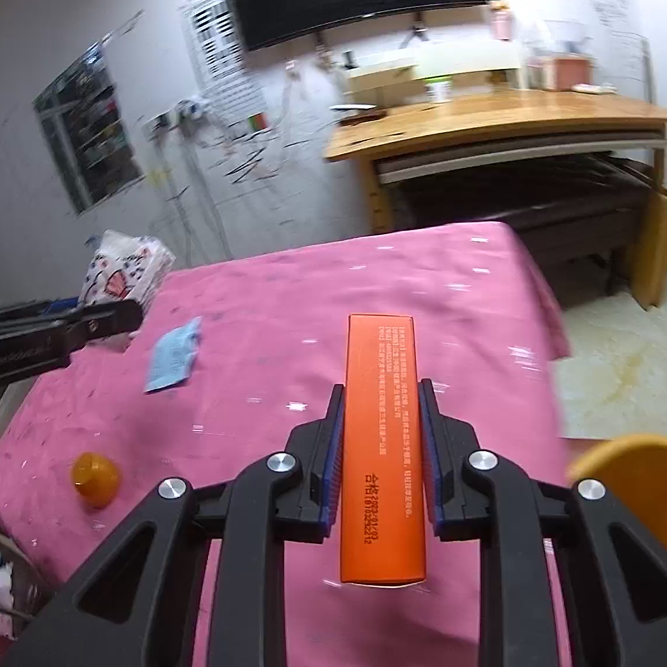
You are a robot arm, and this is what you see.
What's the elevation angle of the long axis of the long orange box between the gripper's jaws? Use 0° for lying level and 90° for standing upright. 12 degrees
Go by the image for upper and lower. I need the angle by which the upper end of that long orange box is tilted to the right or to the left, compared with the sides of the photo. 0 degrees
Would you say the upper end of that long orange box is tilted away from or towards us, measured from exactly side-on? Away
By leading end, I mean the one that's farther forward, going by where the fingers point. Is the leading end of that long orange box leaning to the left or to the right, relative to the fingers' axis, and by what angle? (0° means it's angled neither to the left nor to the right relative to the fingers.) 0 degrees
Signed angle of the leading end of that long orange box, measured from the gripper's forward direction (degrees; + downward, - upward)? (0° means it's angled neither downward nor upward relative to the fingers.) -35
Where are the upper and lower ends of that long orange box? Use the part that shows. [382, 313] and [383, 587]
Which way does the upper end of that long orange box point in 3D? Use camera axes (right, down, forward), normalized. [0.08, -0.81, 0.58]
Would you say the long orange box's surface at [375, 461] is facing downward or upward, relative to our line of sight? Up
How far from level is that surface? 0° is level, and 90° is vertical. 19 degrees
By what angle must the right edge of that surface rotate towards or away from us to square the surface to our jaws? Turn it towards us by 2 degrees
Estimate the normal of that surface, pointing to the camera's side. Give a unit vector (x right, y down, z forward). [-0.06, -0.59, -0.81]
